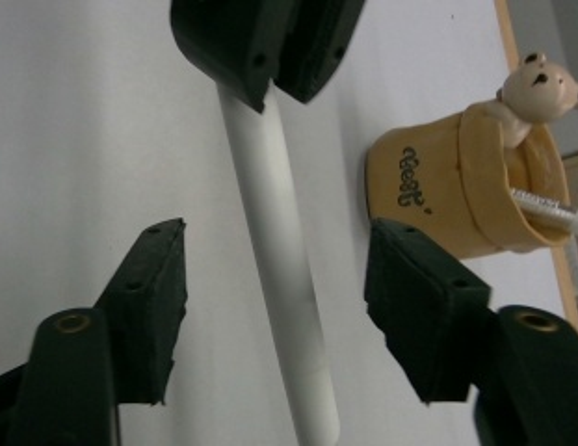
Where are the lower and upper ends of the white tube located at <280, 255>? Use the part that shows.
<321, 445> and <243, 80>

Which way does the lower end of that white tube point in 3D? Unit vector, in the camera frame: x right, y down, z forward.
[0.19, 0.95, 0.25]

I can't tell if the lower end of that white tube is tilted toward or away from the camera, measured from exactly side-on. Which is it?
away

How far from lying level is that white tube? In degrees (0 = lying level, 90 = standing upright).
16 degrees

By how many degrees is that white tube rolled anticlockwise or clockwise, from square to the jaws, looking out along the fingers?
anticlockwise by 13 degrees

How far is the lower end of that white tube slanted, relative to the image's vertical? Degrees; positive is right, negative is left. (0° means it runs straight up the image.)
12

